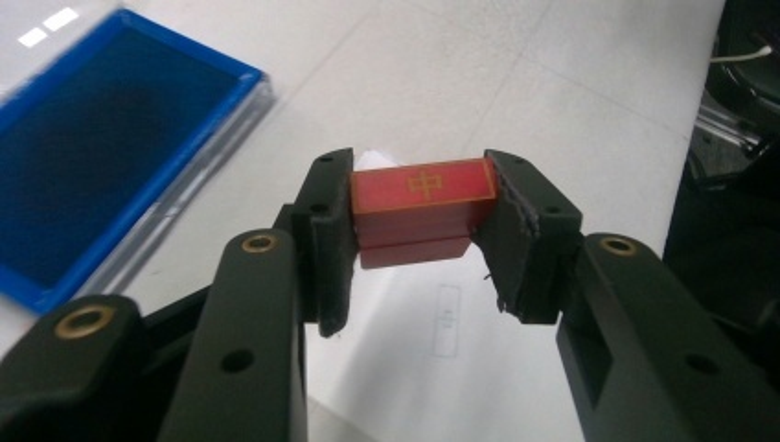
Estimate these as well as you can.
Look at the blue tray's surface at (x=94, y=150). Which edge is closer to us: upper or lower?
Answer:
Lower
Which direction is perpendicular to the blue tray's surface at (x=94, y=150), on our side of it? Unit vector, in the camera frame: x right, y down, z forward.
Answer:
(0.10, -0.42, -0.90)
